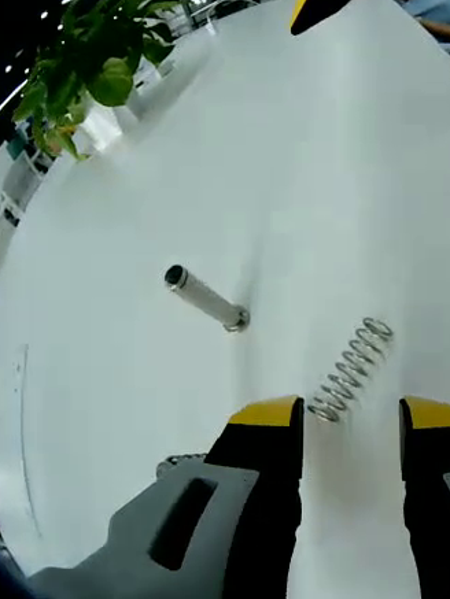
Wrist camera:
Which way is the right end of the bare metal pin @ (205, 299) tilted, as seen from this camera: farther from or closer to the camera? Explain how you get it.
Ends: right (246, 326); left (166, 270)
Axis, left to right (right, down, forward): (0.50, 0.37, 0.78)
Result: Farther.
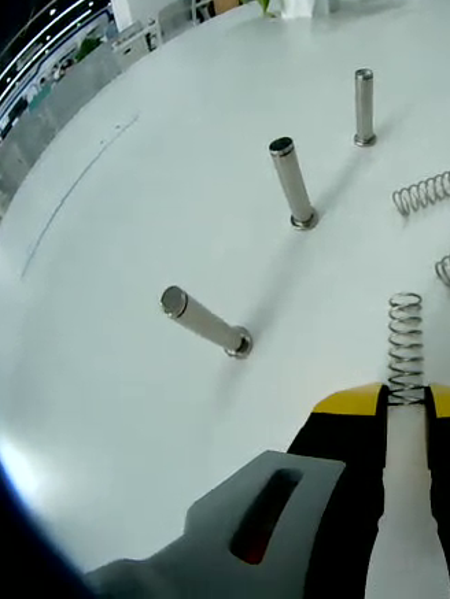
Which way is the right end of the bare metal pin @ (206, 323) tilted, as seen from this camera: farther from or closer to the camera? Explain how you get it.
Ends: right (251, 349); left (162, 294)
Axis, left to right (right, down, forward): (0.46, 0.36, 0.81)
Result: Farther.
